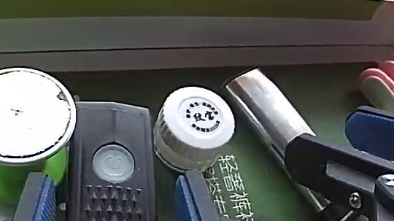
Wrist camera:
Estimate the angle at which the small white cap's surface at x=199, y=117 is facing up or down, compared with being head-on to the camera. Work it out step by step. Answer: Normal (right, down, forward): x=0.30, y=-0.56, z=-0.77
Result: 35 degrees up
